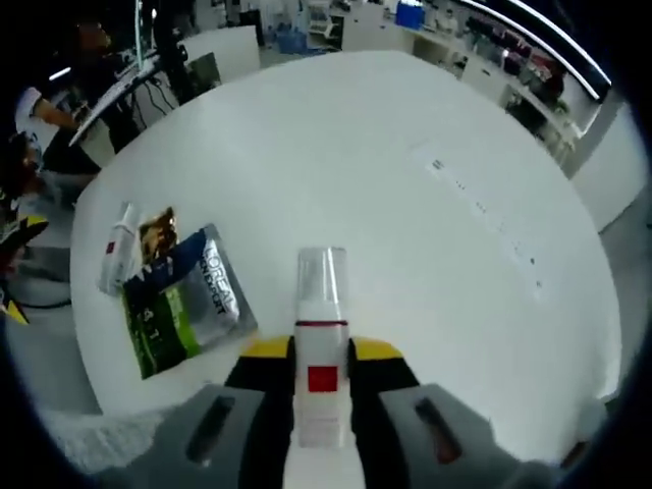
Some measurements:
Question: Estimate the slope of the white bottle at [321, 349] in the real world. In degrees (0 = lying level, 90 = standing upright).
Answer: 6 degrees

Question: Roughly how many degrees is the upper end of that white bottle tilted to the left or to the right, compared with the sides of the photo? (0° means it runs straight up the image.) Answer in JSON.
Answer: {"direction": "left", "degrees": 2}

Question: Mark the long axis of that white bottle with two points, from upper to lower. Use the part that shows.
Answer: [318, 247] and [324, 449]

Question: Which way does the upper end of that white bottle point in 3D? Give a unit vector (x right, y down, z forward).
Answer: (-0.03, -0.95, 0.30)

